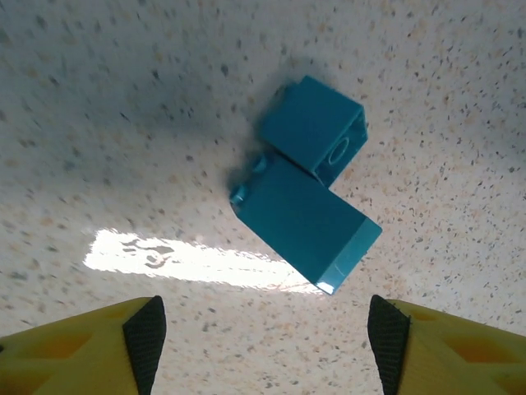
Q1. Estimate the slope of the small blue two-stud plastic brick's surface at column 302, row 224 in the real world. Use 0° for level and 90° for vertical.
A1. 48°.

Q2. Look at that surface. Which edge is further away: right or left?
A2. The left edge.

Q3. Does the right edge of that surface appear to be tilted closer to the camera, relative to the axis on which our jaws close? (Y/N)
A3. Y

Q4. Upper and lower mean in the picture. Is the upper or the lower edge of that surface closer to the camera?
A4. The lower edge.

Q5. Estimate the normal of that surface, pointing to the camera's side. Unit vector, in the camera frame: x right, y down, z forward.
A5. x=-0.39, y=-0.22, z=-0.89

